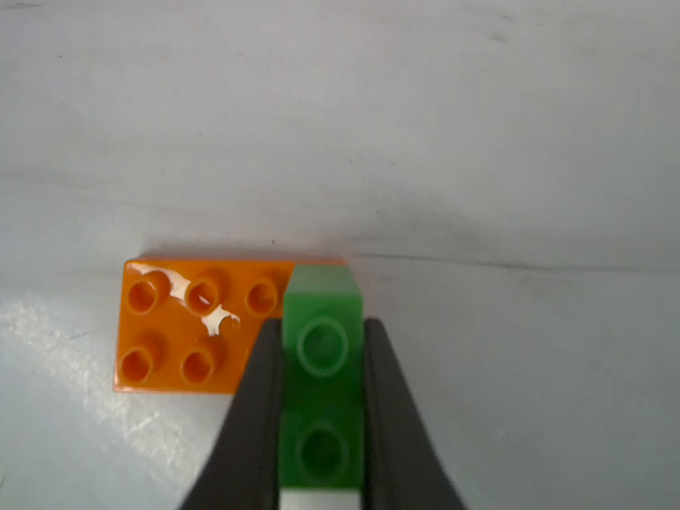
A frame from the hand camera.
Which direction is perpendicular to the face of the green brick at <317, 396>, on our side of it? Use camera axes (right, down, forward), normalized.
(-0.01, -0.04, -1.00)
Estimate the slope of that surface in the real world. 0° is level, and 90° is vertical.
9°
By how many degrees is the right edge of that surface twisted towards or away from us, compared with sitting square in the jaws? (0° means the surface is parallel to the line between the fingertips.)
Towards by 3°
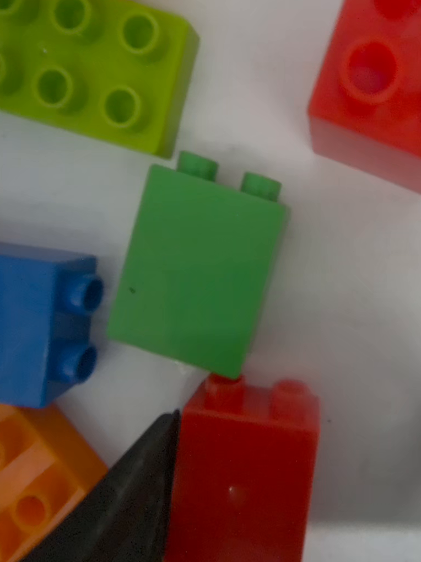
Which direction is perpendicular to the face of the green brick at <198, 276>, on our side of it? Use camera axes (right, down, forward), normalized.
(-0.25, 0.20, -0.95)
